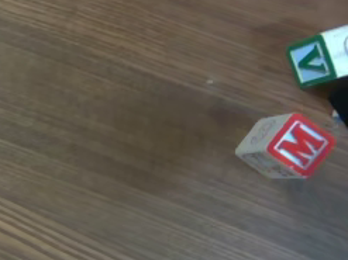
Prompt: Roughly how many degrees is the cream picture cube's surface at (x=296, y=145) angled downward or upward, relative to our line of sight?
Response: up by 6 degrees

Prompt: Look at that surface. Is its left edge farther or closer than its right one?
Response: closer

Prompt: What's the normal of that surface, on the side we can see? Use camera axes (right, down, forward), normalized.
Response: [0.43, -0.12, -0.90]

